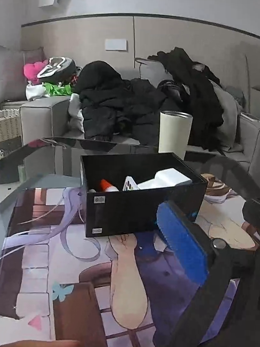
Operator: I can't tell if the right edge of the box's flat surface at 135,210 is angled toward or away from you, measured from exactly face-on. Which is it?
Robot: Away.
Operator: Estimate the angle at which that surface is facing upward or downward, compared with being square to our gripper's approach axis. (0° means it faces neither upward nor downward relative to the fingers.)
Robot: Down by 4 deg.
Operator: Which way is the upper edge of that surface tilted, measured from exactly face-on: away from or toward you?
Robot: Toward.
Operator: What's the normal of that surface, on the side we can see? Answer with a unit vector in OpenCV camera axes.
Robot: [0.28, 0.46, -0.84]
